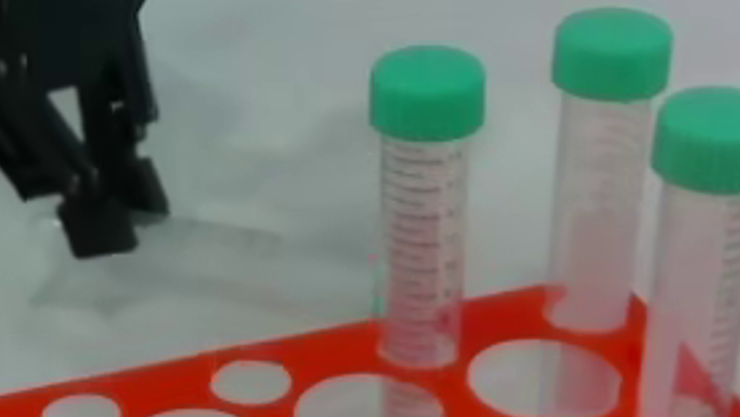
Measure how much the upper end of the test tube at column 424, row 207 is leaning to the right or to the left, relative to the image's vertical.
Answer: 3° right.
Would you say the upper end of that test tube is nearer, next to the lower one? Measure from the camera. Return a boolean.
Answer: True
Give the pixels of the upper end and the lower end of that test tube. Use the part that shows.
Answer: column 434, row 47 and column 414, row 368
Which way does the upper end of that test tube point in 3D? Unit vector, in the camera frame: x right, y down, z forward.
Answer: [0.03, -0.80, -0.60]
